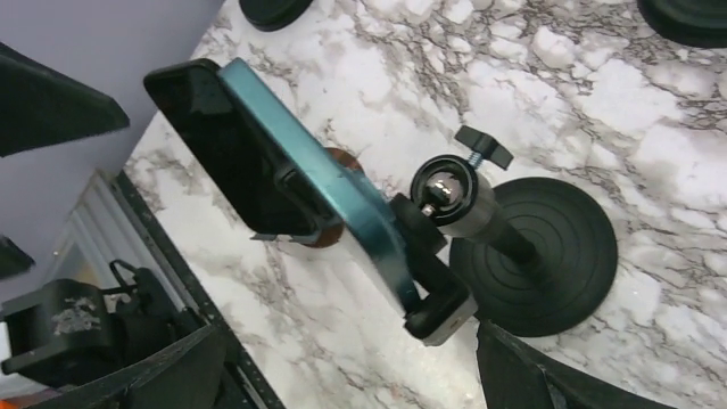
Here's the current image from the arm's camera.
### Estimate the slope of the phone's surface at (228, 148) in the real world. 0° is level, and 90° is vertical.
65 degrees

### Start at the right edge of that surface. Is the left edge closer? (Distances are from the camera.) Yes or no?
no

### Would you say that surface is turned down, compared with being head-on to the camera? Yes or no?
yes

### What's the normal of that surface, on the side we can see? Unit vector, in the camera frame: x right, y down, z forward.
[-0.08, 0.72, -0.69]

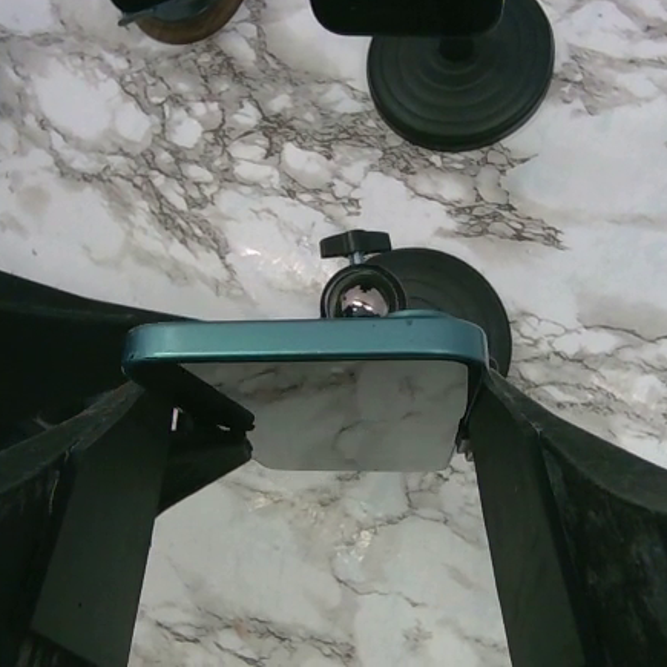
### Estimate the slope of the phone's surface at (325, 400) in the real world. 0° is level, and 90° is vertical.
72 degrees

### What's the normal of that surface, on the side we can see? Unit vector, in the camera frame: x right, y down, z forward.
[-0.03, 0.92, -0.39]

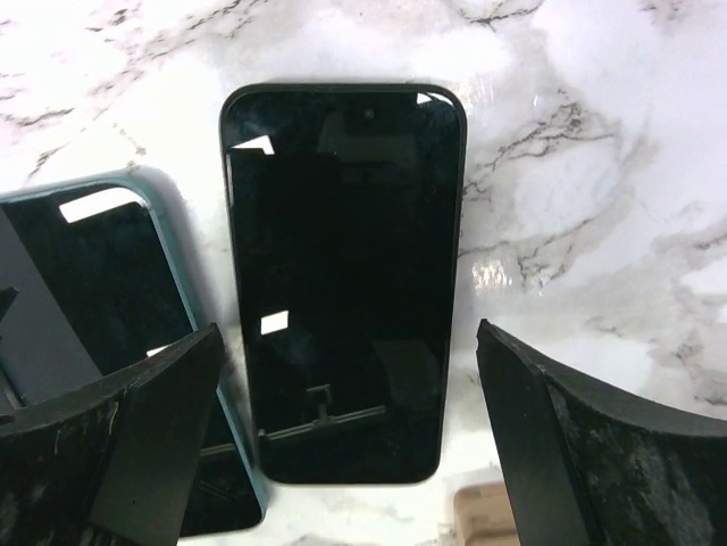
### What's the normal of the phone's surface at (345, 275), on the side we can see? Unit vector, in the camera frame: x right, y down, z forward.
[0.01, 0.34, -0.94]

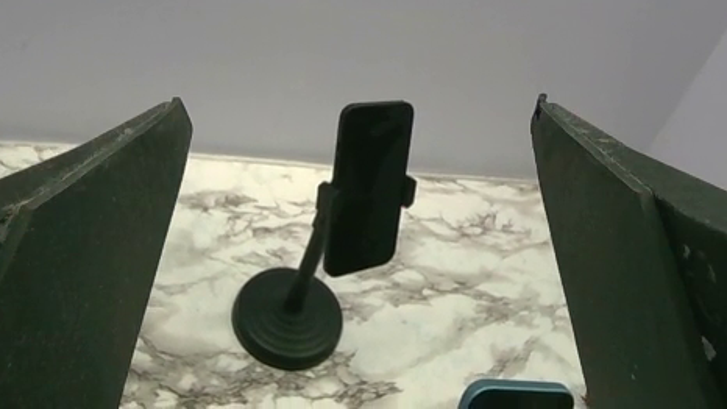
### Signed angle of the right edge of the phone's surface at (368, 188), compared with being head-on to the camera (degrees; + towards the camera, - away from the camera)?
-35

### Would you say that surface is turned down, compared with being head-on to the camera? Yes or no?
yes

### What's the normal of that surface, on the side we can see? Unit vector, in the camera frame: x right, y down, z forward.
[0.52, 0.40, -0.75]

